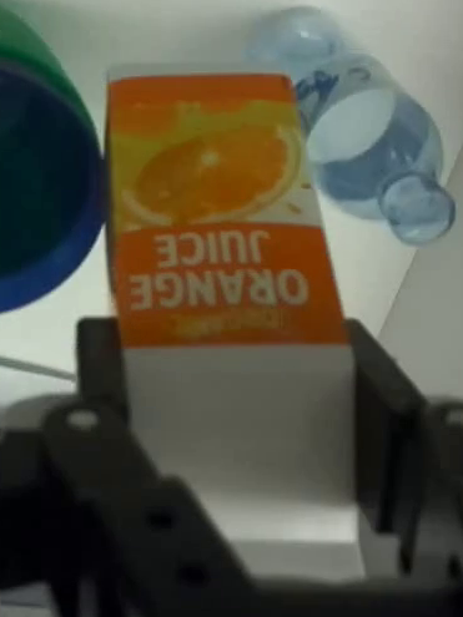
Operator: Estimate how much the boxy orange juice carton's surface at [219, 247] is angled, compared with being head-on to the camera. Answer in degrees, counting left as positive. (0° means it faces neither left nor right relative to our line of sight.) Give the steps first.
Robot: Normal (right, down, forward): x=0.12, y=-0.51, z=-0.85
Result: -7
